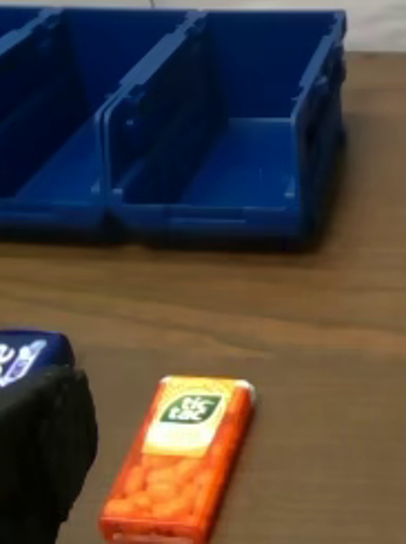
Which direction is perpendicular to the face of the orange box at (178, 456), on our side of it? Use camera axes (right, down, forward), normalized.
[-0.19, -0.77, -0.61]
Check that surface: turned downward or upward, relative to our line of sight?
Upward.
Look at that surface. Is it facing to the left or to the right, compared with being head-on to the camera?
To the left.
